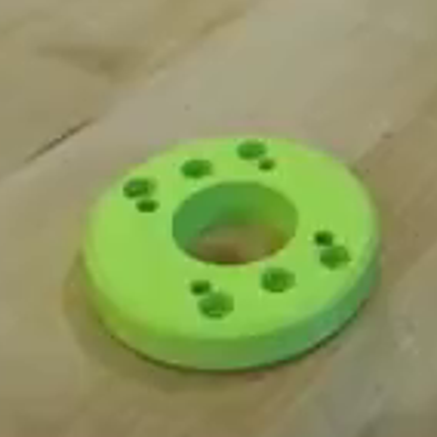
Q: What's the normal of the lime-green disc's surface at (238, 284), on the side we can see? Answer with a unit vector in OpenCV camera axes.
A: (-0.05, -0.71, -0.70)
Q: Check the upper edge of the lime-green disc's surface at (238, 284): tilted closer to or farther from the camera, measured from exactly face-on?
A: Farther.
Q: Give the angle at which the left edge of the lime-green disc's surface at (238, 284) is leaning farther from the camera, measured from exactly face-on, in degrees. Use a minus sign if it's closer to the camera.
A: 4
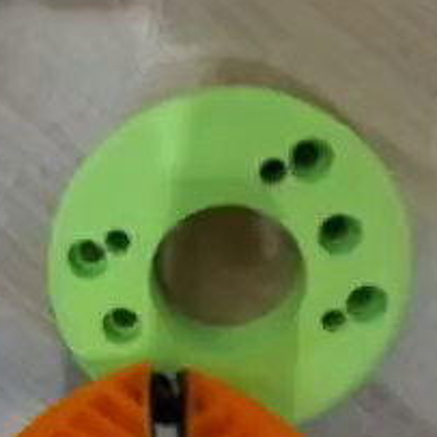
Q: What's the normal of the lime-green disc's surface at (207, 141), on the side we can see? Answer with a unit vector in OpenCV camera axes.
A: (0.02, 0.21, -0.98)
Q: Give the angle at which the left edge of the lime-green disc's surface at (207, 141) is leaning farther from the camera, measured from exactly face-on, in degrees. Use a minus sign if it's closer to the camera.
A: 0
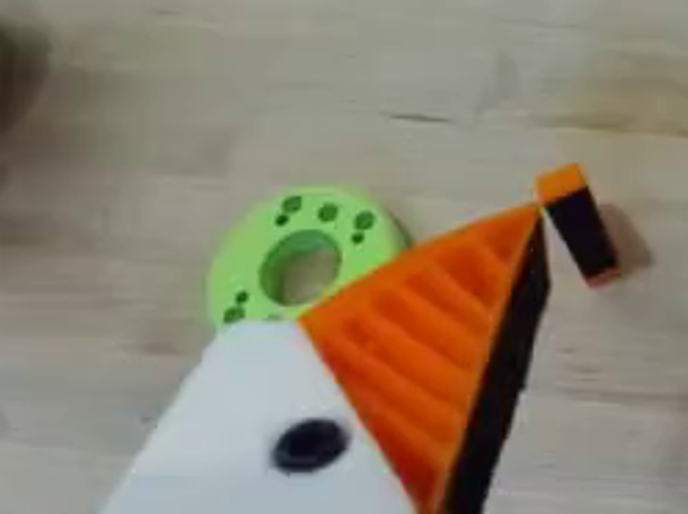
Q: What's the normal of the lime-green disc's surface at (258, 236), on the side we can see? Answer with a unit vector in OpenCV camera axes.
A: (-0.40, -0.38, -0.83)
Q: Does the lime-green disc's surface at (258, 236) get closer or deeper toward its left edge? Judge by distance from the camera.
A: Deeper.
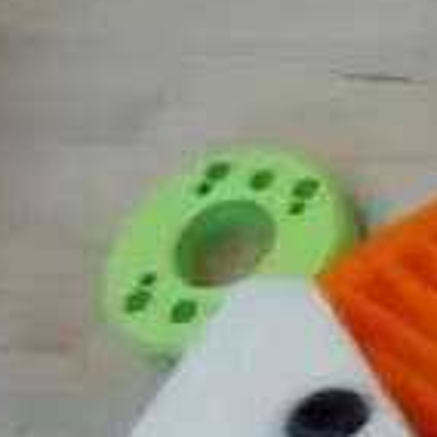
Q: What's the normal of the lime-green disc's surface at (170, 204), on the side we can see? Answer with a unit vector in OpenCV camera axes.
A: (-0.43, -0.48, -0.76)
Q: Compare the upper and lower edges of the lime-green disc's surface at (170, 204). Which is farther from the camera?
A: Upper.
